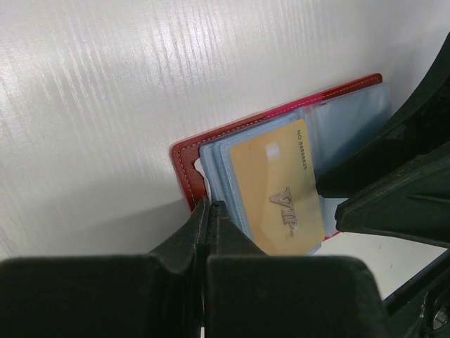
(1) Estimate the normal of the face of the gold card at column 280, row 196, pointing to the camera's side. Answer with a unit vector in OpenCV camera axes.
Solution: (0.44, 0.18, -0.88)
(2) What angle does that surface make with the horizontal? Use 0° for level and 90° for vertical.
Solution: 2 degrees
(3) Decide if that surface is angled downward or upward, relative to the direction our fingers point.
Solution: Up
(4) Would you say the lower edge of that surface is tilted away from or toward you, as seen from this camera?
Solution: Away
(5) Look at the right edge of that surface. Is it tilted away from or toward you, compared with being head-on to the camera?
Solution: Away
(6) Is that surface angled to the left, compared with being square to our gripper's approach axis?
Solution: No
